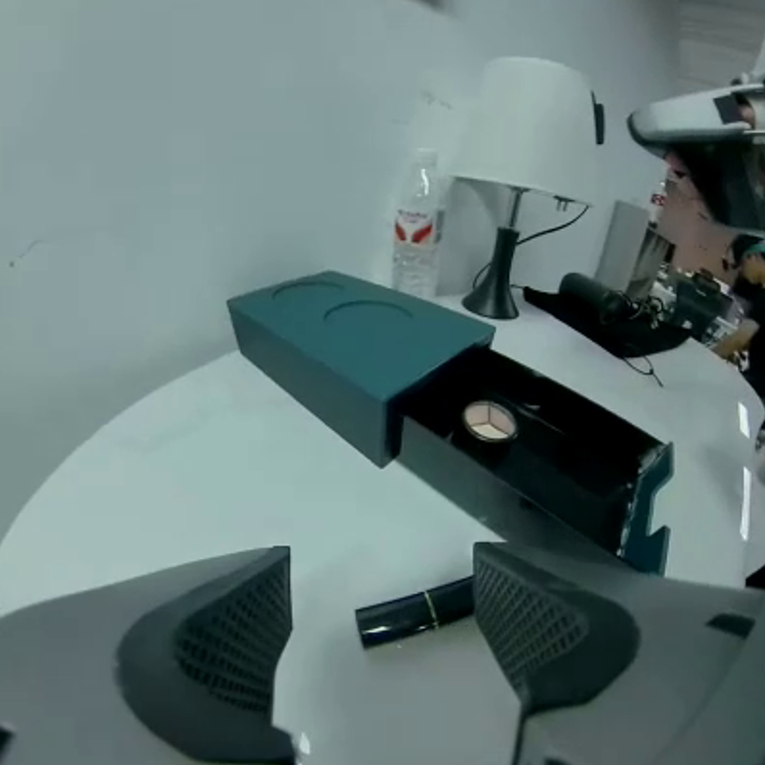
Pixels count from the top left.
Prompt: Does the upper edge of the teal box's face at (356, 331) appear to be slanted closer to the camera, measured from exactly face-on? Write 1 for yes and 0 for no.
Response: 0

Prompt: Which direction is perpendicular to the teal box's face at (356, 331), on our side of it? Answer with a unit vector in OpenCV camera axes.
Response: (0.03, -0.80, -0.61)

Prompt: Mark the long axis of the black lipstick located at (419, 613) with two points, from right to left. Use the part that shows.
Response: (477, 591) and (358, 631)

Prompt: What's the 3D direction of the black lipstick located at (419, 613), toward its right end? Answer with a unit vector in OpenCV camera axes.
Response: (0.96, -0.20, 0.19)

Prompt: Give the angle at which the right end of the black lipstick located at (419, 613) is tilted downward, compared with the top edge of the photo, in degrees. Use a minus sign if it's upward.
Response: -19

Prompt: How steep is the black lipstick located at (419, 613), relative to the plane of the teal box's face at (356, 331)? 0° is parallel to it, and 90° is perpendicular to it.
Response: 4 deg.

